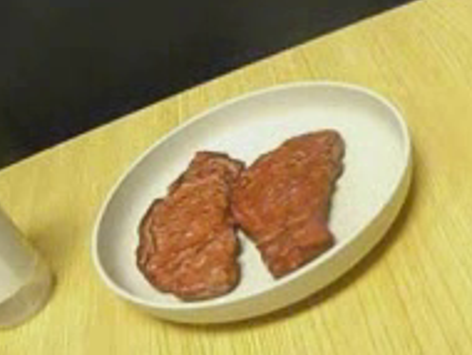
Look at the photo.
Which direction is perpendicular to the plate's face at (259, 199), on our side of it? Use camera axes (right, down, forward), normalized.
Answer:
[-0.40, -0.72, -0.58]
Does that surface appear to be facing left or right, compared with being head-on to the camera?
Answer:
left
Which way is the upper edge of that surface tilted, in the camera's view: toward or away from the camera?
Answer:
away
